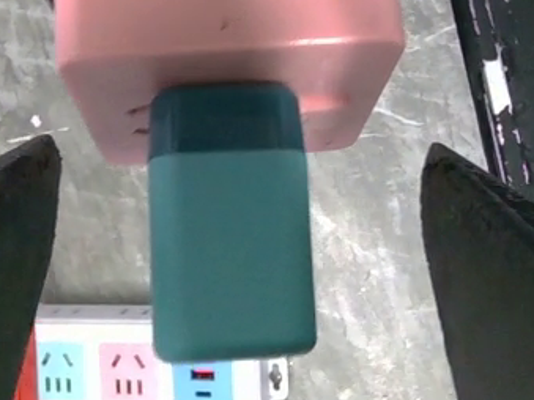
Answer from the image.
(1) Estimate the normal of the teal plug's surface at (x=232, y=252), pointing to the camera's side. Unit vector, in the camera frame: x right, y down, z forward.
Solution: [0.06, -0.15, -0.99]
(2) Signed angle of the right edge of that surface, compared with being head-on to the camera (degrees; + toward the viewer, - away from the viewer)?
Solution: -1
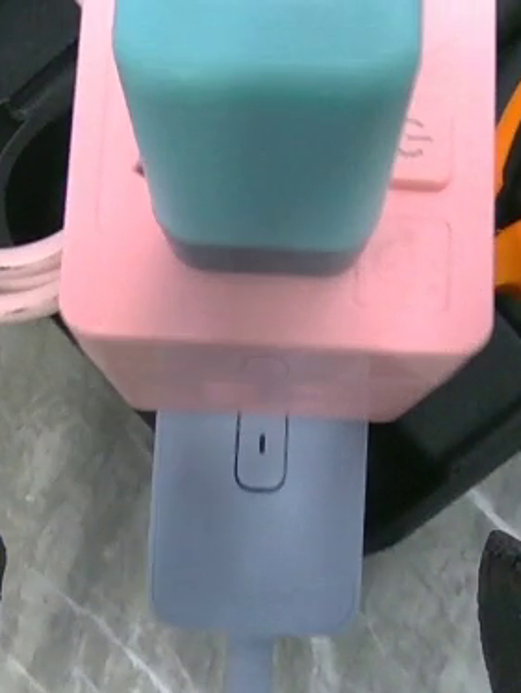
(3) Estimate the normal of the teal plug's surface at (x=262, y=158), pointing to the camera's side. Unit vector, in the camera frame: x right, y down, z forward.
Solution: [-0.01, 0.96, -0.29]
